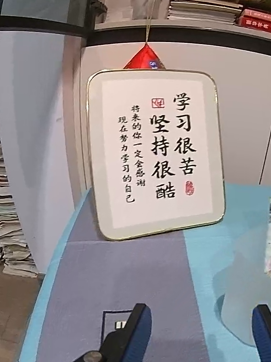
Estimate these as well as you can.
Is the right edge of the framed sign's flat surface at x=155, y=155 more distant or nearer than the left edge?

More distant

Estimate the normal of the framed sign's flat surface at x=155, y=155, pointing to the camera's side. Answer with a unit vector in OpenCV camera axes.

x=0.16, y=-0.03, z=-0.99

